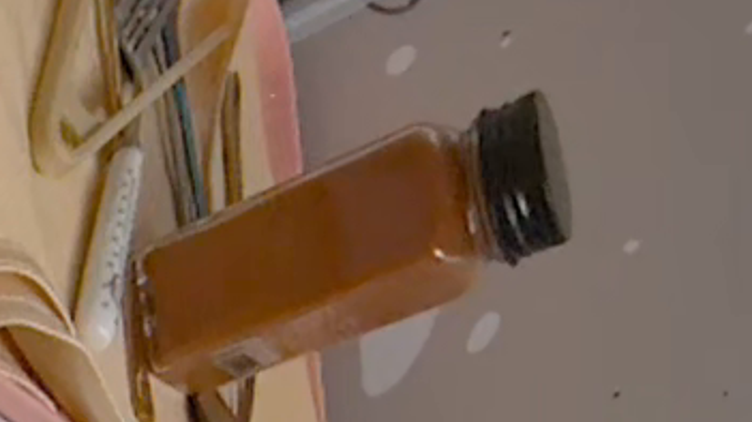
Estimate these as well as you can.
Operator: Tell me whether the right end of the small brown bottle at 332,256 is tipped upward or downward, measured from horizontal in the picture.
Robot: up
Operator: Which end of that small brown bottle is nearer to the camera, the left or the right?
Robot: right
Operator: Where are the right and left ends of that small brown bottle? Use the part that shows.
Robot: 560,157 and 136,341
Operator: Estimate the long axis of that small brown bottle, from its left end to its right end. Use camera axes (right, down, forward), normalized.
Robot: (0.92, -0.32, -0.22)
